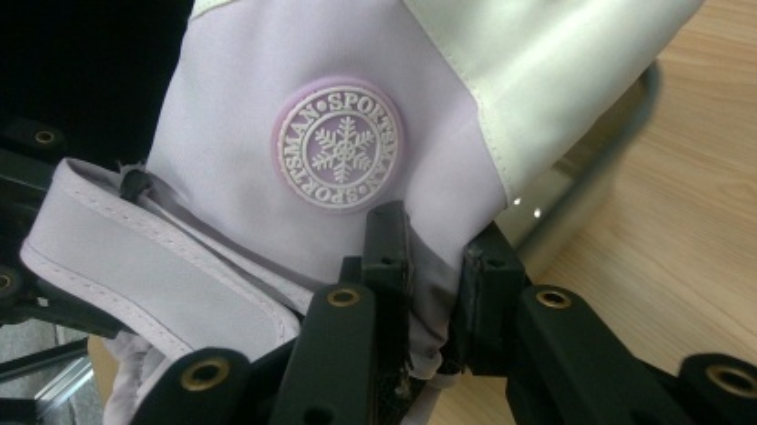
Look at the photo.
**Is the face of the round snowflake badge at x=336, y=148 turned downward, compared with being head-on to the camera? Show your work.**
Normal (right, down, forward): [0.02, 0.30, -0.95]
Result: Yes

